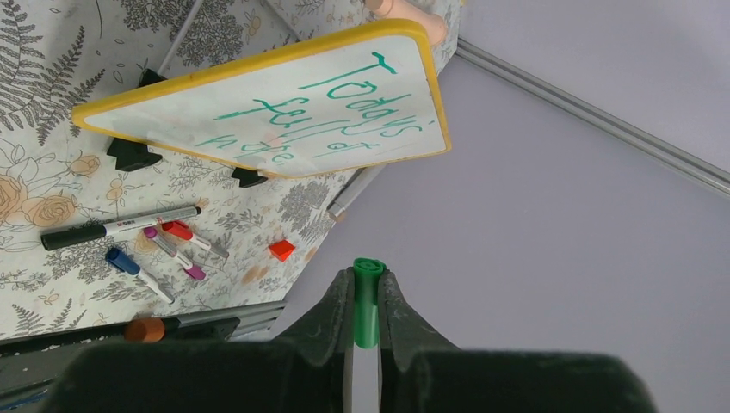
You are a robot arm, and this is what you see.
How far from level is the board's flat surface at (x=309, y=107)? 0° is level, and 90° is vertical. 49 degrees
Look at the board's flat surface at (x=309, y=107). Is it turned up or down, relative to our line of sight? Down
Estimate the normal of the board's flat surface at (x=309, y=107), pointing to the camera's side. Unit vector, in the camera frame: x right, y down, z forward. x=0.13, y=0.99, z=-0.08
